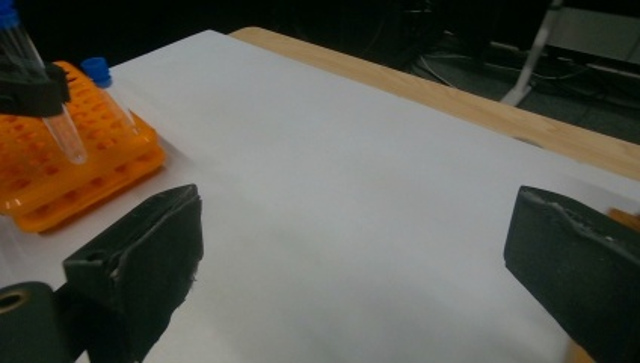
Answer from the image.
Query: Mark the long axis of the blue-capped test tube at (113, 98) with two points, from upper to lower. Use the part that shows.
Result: (90, 58) and (134, 134)
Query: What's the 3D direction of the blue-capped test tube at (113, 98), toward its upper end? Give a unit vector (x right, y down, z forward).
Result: x=0.11, y=-0.51, z=-0.85
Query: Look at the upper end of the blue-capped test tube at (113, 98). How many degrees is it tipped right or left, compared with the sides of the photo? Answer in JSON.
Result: {"direction": "left", "degrees": 30}
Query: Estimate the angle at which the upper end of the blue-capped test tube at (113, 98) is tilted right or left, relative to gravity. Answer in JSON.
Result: {"direction": "left", "degrees": 2}
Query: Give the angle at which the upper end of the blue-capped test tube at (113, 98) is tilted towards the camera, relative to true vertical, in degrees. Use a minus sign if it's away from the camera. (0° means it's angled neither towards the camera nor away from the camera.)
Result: 17
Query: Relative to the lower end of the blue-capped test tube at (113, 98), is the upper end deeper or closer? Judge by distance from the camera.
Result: Closer.
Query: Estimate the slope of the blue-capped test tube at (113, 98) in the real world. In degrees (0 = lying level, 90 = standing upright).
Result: 73°.
